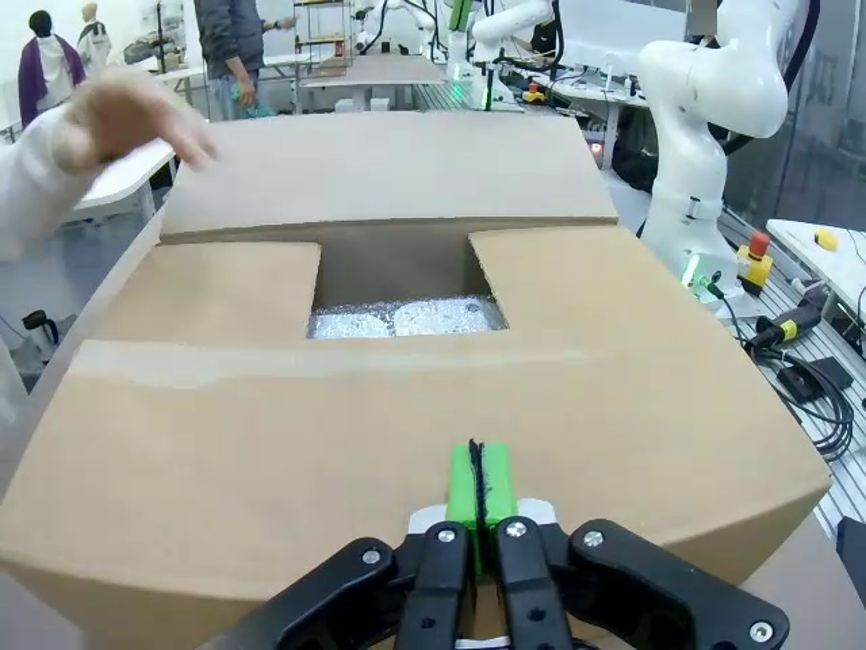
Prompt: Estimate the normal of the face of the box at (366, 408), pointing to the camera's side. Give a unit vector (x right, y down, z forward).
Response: x=0.03, y=-0.84, z=-0.54

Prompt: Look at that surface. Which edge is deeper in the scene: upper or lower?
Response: the upper edge

